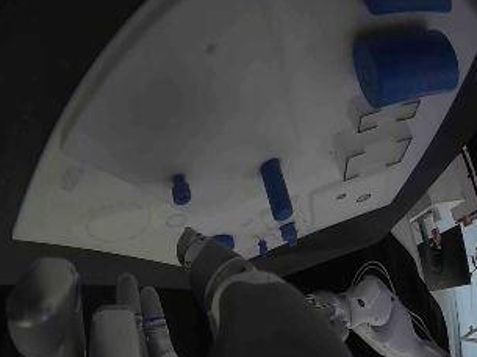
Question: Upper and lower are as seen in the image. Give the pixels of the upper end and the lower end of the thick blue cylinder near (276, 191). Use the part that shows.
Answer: (266, 161) and (285, 220)

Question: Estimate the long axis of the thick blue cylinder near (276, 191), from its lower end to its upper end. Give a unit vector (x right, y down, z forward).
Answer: [-0.30, -0.84, 0.45]

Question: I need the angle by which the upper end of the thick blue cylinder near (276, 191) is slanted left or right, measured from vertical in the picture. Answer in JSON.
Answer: {"direction": "left", "degrees": 17}

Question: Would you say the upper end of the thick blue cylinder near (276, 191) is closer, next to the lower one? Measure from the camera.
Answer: No

